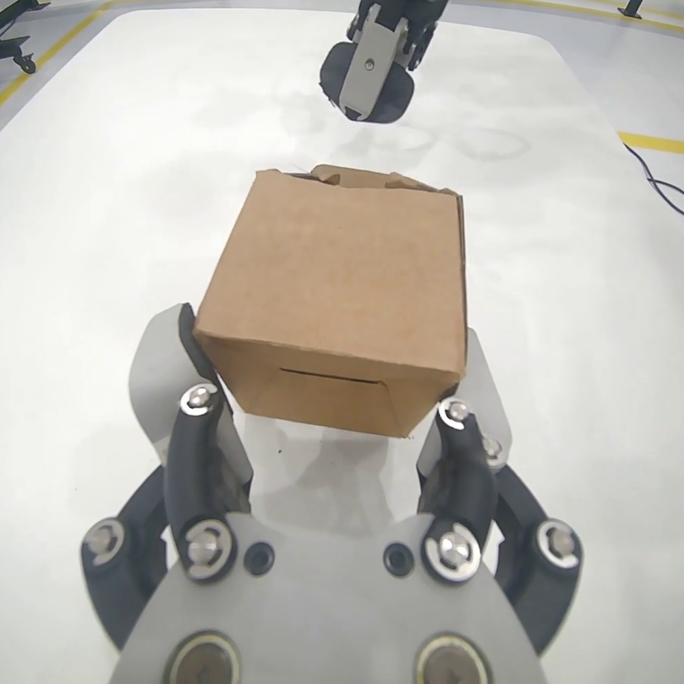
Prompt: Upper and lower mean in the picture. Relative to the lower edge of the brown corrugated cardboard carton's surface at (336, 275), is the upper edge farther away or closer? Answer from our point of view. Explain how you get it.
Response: Normal (right, down, forward): [0.06, -0.50, -0.87]
Result: farther away

